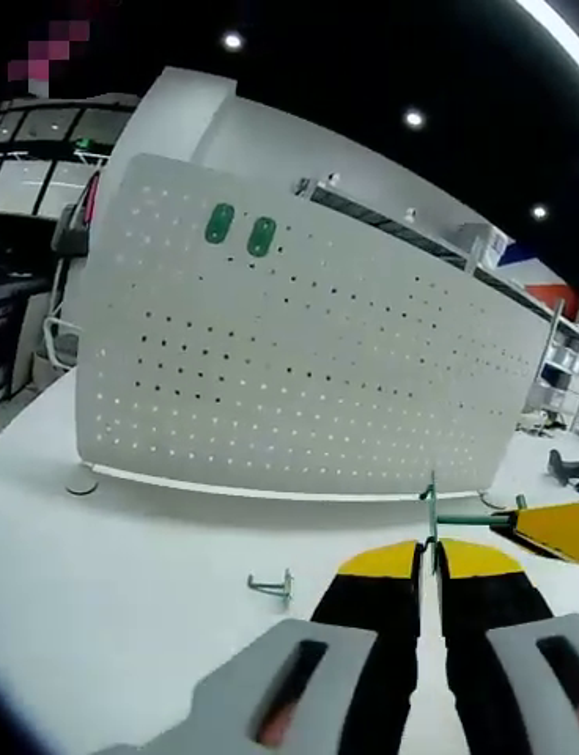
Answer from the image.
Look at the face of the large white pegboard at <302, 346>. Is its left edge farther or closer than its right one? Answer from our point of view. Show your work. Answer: Normal (right, down, forward): x=0.19, y=0.28, z=-0.94
Result: closer
